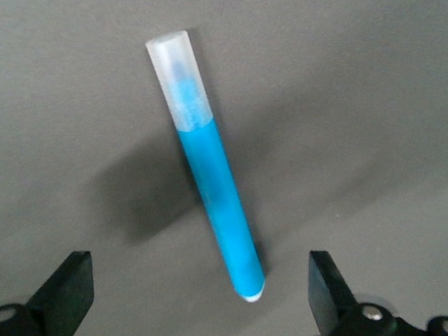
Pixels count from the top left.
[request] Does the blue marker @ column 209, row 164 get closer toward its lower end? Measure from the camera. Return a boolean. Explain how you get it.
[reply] Ends: lower column 255, row 301; upper column 166, row 35
Axis, upper to lower (right, down, forward): (0.26, 0.83, 0.49)
Result: False
